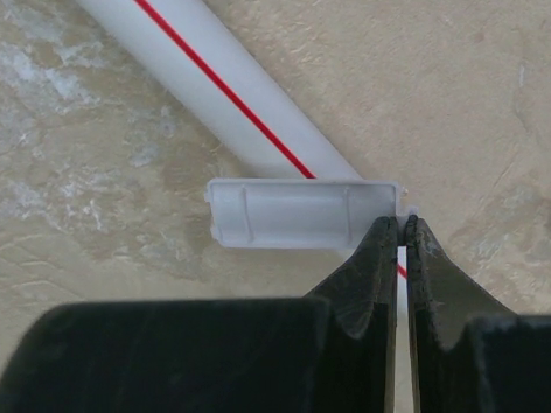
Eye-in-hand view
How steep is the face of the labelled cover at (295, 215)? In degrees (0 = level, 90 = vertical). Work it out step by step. Normal (right, down, forward): (-0.22, 0.39, -0.89)
Up: (0.16, 0.37, -0.92)
Result: 22°
